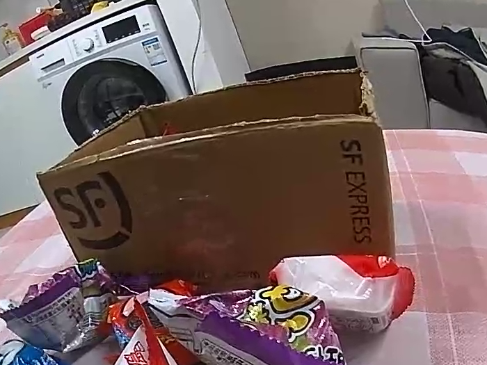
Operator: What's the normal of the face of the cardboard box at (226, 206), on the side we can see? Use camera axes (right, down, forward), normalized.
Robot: (-0.29, 0.39, -0.87)
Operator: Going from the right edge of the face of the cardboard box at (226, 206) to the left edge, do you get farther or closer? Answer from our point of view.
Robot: farther
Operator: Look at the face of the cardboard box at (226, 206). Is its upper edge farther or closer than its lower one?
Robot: closer
